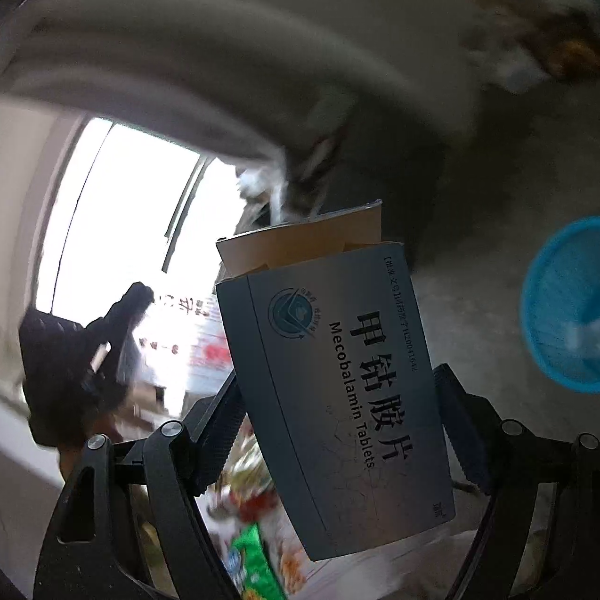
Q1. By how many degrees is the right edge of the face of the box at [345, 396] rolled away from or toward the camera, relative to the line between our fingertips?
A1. Away by 5°.

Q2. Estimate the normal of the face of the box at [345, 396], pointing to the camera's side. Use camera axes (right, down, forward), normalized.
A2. [-0.07, -0.13, -0.99]

